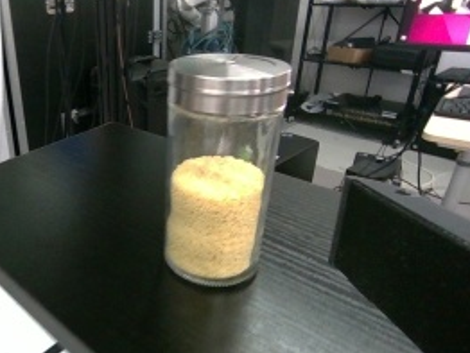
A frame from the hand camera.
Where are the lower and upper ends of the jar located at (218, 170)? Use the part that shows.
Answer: (208, 285) and (228, 54)
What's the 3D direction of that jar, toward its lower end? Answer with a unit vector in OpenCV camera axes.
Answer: x=-0.09, y=0.91, z=0.41
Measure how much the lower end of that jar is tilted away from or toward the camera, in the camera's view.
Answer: 26° away
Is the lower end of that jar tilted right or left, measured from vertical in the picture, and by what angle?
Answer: 5° left
